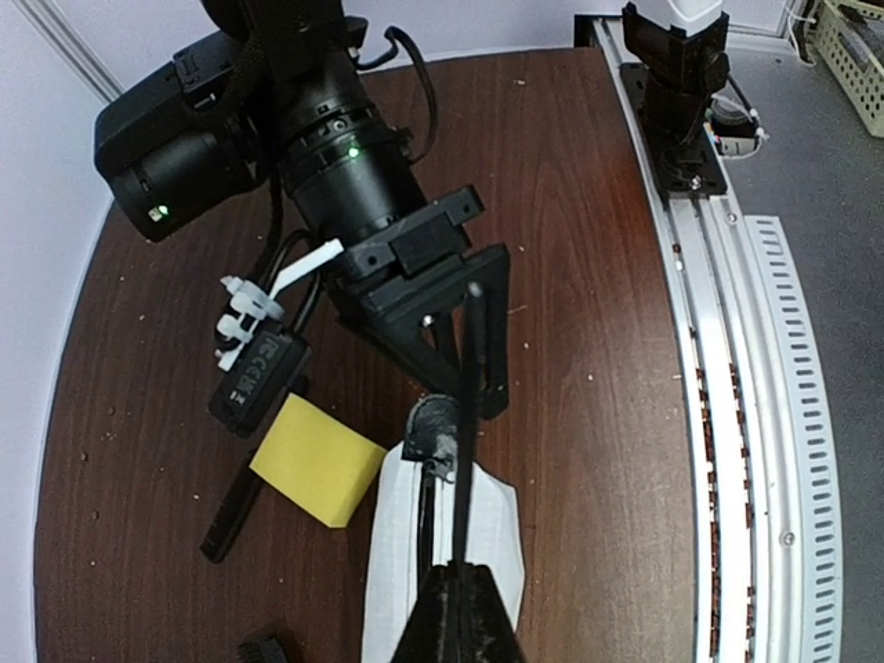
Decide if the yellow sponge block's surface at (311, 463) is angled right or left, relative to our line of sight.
left

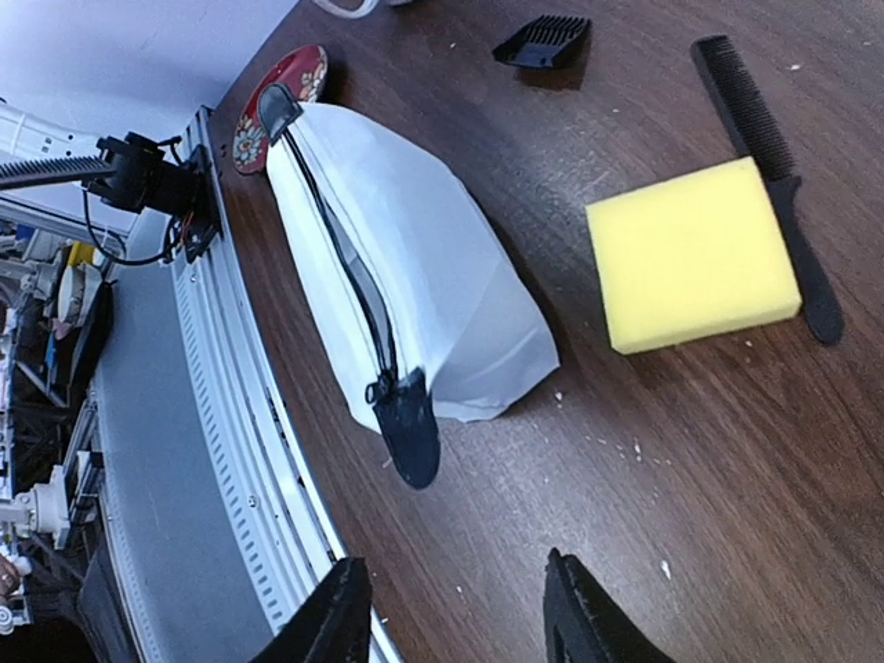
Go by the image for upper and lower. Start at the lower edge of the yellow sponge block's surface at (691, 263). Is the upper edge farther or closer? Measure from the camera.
farther

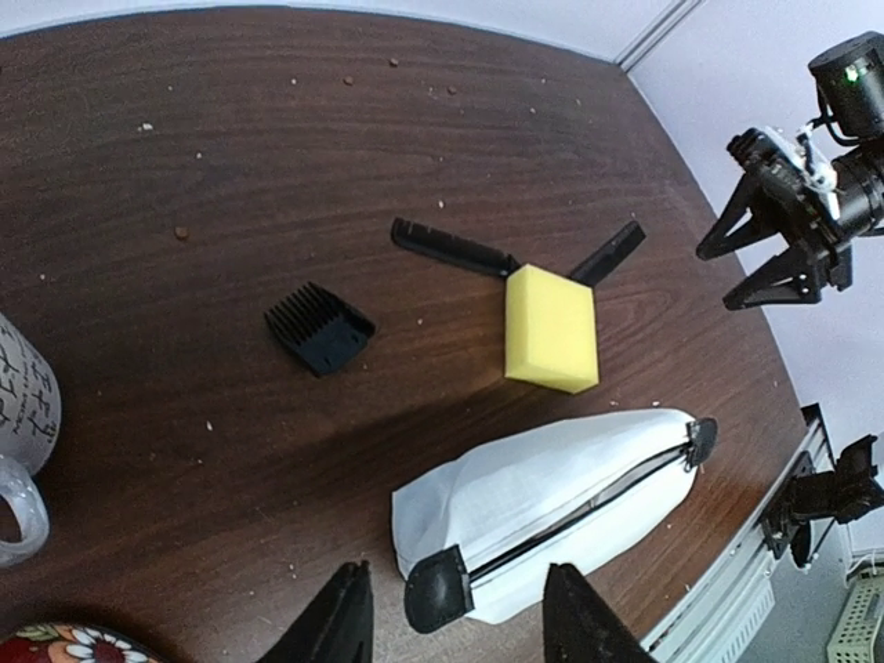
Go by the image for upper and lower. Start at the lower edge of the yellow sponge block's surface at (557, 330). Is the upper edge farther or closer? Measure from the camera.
farther

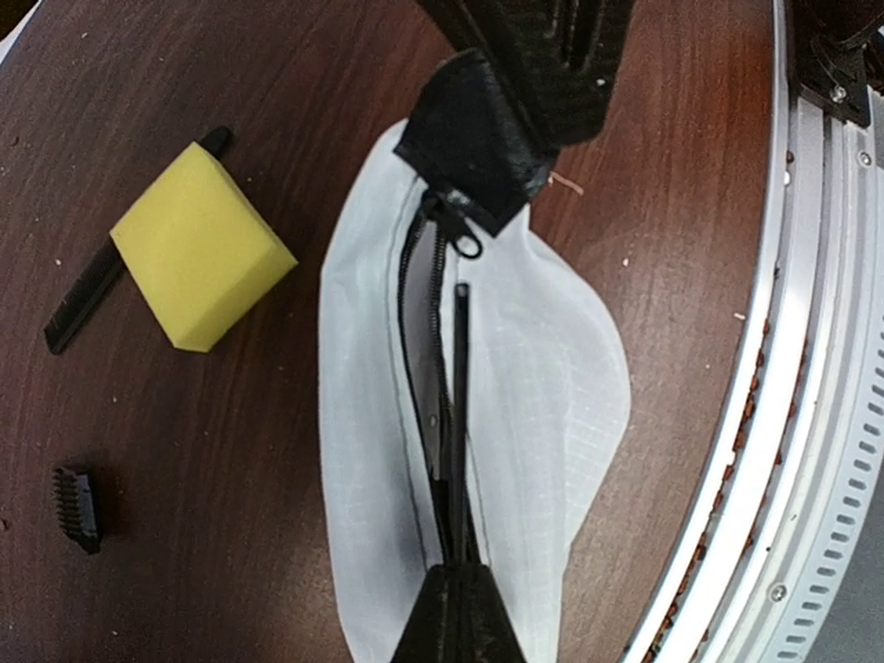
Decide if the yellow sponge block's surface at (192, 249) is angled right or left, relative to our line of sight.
left

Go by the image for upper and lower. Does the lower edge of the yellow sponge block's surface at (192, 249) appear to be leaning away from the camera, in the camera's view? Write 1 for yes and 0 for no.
0

